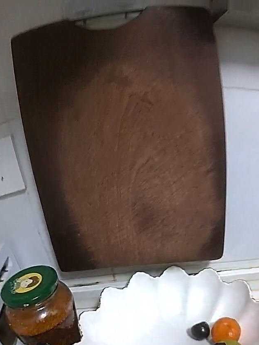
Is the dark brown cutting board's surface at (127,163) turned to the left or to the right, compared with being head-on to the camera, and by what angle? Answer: left by 2 degrees
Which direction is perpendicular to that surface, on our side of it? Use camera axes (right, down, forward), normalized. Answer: (-0.03, 0.20, -0.98)
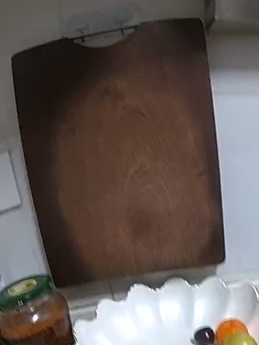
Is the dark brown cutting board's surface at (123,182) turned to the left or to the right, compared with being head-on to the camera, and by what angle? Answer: left by 5 degrees
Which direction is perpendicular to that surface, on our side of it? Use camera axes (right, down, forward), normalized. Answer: (-0.07, 0.05, -1.00)
